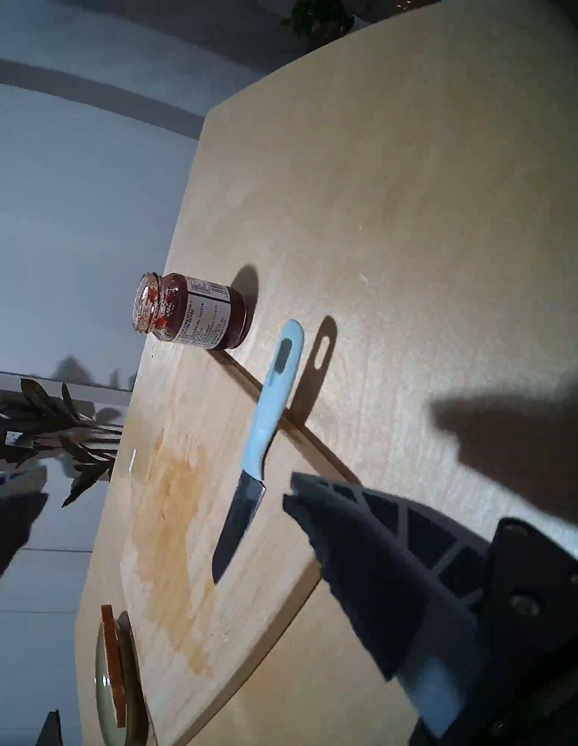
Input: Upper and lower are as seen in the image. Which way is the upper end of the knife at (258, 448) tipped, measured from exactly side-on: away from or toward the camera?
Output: Toward the camera.
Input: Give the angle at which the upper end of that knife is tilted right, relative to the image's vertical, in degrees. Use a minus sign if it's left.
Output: 17
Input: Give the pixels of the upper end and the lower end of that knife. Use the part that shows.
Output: (295, 320) and (216, 584)
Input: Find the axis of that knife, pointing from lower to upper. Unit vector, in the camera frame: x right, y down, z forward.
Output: x=0.27, y=-0.94, z=-0.21
